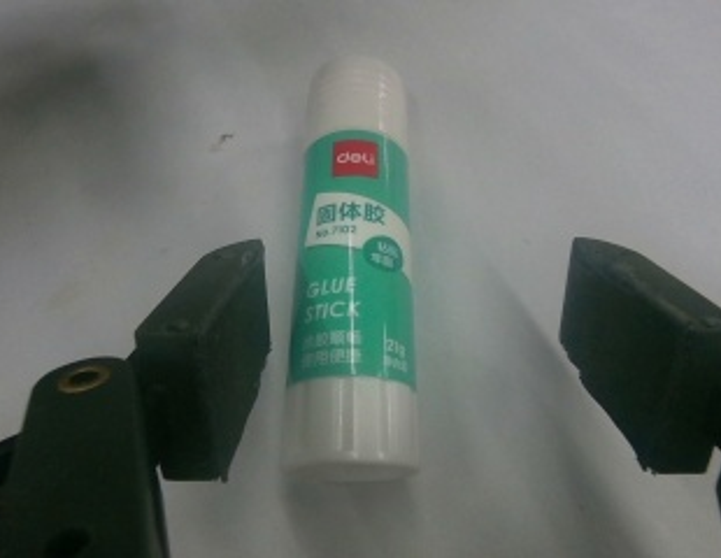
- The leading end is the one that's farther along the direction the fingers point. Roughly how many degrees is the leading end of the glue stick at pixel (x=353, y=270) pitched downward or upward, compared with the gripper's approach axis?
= 45 degrees up
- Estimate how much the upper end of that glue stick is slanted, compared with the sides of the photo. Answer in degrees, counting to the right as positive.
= 1
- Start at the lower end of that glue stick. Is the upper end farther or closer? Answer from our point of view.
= Farther
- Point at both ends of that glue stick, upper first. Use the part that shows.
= (x=356, y=58) and (x=350, y=480)
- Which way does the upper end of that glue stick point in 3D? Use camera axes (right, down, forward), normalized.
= [0.01, -0.89, 0.46]
